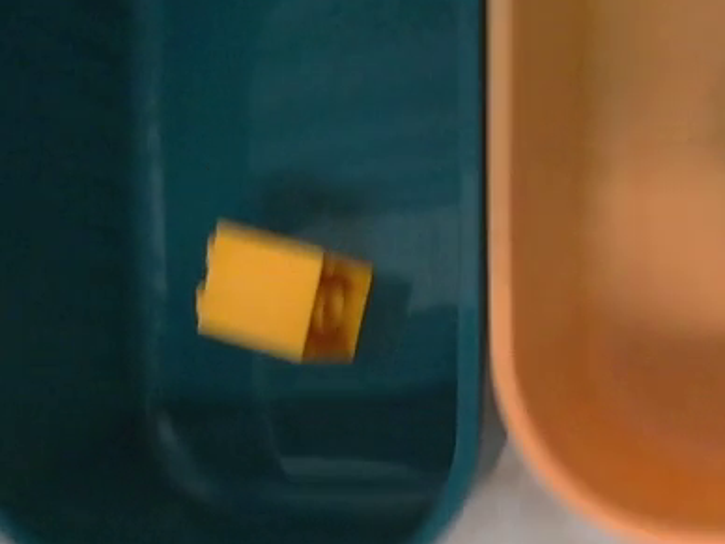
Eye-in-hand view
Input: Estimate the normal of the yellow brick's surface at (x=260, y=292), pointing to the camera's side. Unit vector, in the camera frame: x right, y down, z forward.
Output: x=-0.46, y=-0.10, z=-0.88
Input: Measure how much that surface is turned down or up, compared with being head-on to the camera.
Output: up by 5°
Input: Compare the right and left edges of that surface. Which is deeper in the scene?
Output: the left edge
